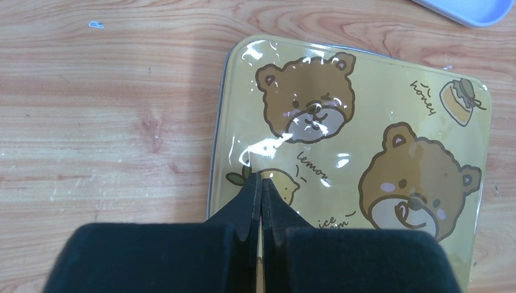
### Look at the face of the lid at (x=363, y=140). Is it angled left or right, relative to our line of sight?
Right

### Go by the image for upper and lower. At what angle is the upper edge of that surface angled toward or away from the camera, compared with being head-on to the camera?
Toward by 3 deg

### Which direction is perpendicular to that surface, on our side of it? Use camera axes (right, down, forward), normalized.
x=0.15, y=0.06, z=-0.99

